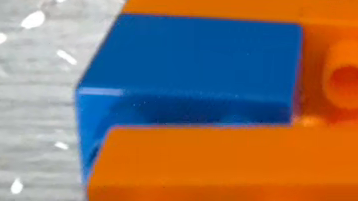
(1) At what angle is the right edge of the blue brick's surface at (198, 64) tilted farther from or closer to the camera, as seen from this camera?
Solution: closer to the camera by 7 degrees
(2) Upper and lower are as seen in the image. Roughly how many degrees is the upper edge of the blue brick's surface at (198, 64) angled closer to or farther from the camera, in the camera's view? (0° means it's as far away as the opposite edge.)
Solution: farther from the camera by 48 degrees
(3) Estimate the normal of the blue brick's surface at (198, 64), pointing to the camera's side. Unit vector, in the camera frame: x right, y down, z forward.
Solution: (-0.10, -0.71, -0.70)
